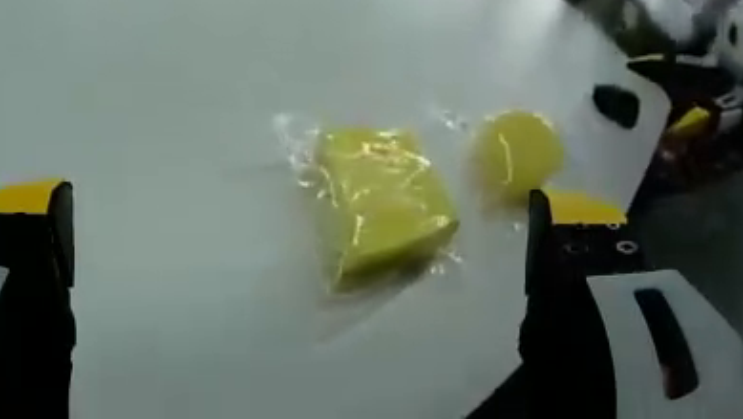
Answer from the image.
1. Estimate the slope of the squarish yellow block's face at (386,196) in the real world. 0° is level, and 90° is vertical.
4°
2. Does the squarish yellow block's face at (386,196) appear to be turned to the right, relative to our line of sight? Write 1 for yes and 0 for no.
1
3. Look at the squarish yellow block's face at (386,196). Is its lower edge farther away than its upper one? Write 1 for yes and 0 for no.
0
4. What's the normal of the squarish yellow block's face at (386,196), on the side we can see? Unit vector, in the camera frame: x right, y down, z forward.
x=0.40, y=-0.43, z=-0.81
